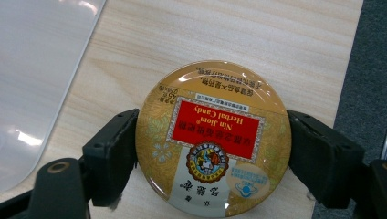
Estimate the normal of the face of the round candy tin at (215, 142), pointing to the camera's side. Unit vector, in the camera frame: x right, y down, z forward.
(0.00, -0.10, -1.00)
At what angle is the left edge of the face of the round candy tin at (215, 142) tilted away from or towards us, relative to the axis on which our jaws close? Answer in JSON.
{"direction": "away", "degrees": 1}
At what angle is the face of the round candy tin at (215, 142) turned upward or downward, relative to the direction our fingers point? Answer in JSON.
{"direction": "up", "degrees": 24}
